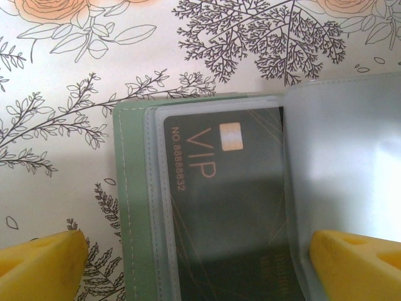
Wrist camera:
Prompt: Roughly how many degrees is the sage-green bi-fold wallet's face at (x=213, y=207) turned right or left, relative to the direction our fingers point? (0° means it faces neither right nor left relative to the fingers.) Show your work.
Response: Normal (right, down, forward): x=0.00, y=-0.11, z=-0.99
Fingers: x=0.01, y=-0.43, z=0.90
Result: 1 degree right

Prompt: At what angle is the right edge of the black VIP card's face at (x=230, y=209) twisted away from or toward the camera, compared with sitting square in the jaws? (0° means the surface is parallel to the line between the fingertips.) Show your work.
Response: Normal (right, down, forward): x=0.02, y=-0.12, z=-0.99
Line between the fingertips: x=1.00, y=-0.02, z=-0.02
Result: 2 degrees away from the camera

